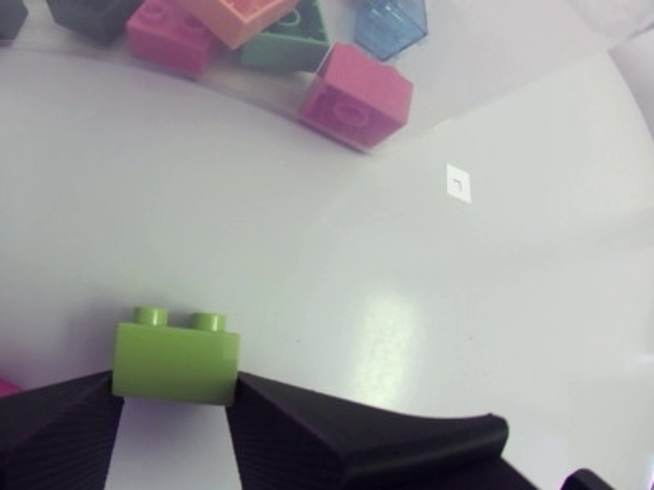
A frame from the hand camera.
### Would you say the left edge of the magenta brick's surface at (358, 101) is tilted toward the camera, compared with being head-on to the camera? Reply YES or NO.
NO

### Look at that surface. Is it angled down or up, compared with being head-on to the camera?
Down

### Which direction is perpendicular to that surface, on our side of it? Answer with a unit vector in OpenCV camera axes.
x=-0.27, y=0.93, z=-0.25

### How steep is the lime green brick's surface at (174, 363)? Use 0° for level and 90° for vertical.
1 degree

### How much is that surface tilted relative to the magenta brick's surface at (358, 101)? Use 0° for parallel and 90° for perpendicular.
88 degrees

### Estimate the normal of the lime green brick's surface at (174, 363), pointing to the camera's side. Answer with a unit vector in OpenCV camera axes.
x=0.38, y=-0.17, z=-0.91

